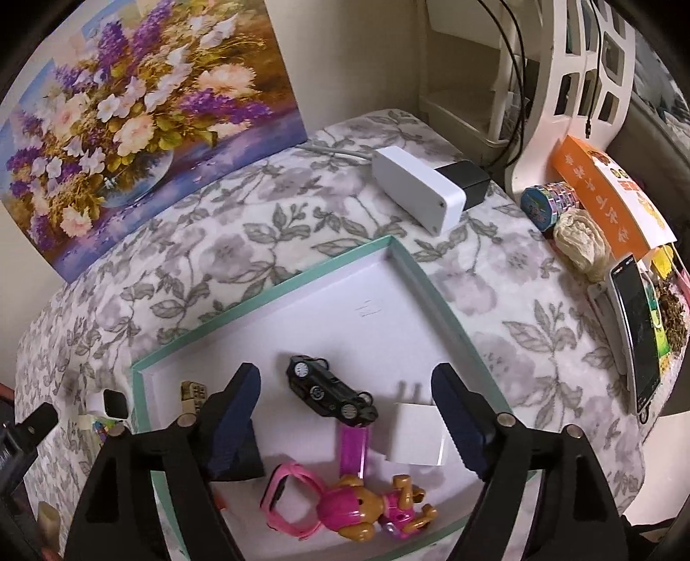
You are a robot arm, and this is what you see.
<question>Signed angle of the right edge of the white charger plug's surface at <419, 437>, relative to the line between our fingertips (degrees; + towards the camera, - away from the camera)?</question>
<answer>7</answer>
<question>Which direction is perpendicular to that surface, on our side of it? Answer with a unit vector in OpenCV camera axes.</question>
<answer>x=-0.11, y=-0.50, z=-0.86</answer>
